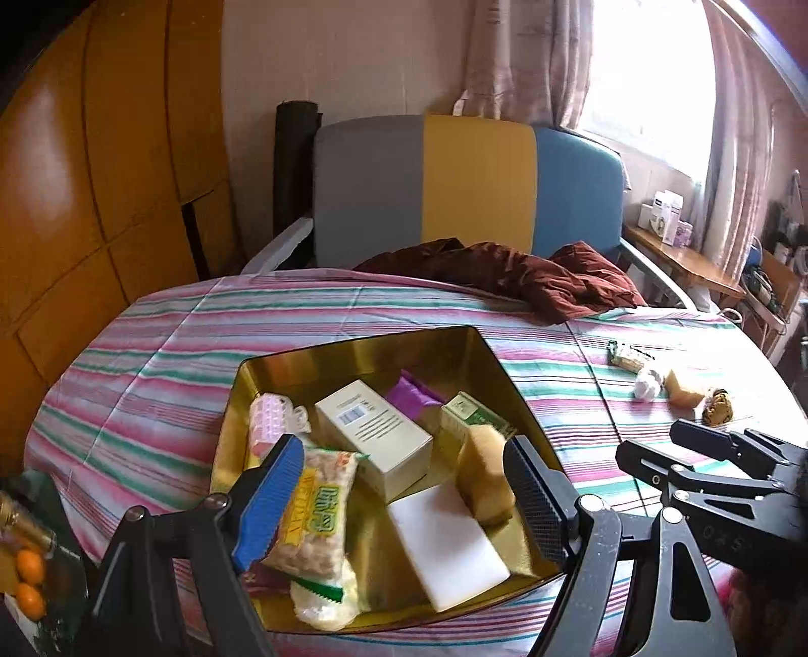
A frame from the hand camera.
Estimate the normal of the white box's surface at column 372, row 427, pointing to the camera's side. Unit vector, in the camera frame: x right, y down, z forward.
x=0.01, y=-0.85, z=-0.52
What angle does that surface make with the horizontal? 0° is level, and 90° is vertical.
4°
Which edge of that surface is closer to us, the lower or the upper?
the lower edge
